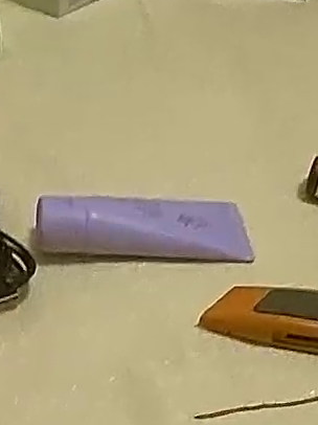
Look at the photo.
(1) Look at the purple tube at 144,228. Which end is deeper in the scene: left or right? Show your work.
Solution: Ends: left 33,223; right 254,235
Axis, right to left (right, down, forward): x=-0.95, y=-0.06, z=-0.30
Result: Right.
